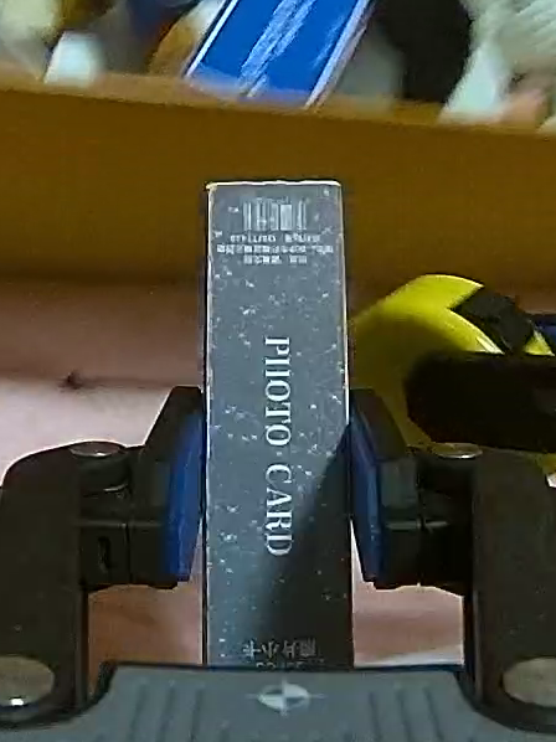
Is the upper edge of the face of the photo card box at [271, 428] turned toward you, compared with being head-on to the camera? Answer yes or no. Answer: no
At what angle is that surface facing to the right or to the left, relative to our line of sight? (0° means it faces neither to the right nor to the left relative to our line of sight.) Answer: 1° right
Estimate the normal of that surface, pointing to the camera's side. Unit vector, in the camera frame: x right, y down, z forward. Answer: x=0.02, y=-0.25, z=-0.97
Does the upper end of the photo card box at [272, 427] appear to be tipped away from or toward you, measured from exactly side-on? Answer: away
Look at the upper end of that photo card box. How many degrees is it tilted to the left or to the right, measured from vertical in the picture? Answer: 2° left
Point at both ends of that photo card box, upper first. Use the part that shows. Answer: [266, 180] and [279, 671]
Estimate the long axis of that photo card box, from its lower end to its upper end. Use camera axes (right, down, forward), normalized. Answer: x=-0.03, y=-0.97, z=0.25
